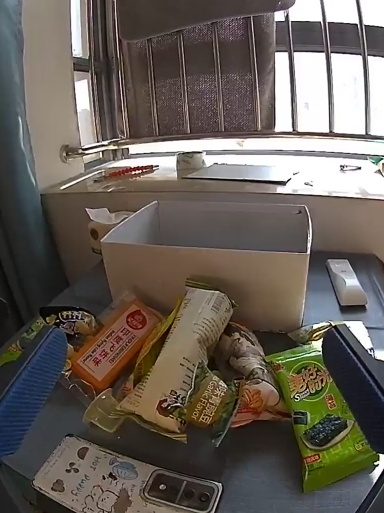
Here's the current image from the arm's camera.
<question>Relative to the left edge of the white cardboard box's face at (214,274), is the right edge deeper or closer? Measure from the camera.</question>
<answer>Closer.</answer>
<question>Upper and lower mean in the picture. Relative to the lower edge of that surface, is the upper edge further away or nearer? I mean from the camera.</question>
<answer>Nearer.</answer>
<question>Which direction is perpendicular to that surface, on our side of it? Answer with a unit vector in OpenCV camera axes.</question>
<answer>[-0.30, 0.43, -0.85]</answer>
